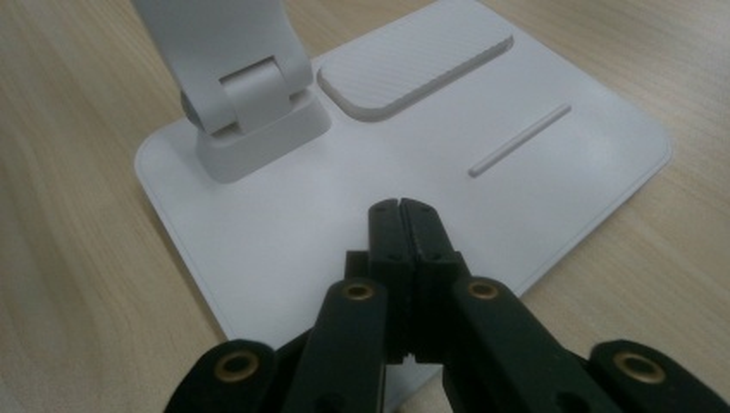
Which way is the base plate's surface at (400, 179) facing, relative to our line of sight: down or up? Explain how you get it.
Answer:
Normal (right, down, forward): x=0.03, y=-0.47, z=-0.88
Result: Up.
